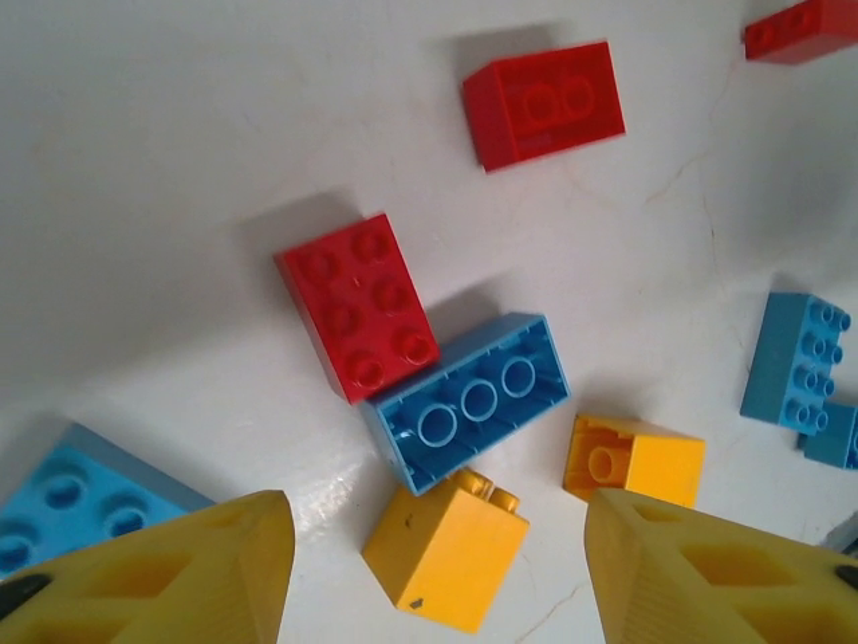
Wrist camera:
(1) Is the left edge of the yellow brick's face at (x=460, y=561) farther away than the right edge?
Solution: no
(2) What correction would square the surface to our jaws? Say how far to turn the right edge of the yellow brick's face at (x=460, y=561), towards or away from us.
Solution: turn it towards us by 26 degrees
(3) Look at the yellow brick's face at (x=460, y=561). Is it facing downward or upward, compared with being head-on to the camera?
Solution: down
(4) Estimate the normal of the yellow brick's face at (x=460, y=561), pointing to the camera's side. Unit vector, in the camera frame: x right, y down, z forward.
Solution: x=0.42, y=0.08, z=-0.90
